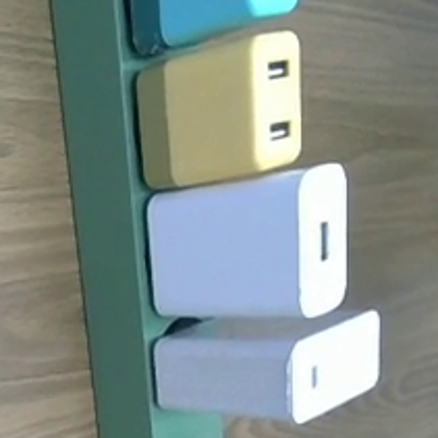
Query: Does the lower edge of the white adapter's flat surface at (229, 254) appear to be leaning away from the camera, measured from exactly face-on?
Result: yes
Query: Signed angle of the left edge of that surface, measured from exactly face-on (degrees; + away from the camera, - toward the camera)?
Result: 34
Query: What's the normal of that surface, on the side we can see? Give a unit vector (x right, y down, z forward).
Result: (-0.55, 0.16, -0.82)
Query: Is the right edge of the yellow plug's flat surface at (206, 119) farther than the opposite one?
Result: no
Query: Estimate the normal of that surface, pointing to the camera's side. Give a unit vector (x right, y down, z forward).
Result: (-0.51, 0.15, -0.84)
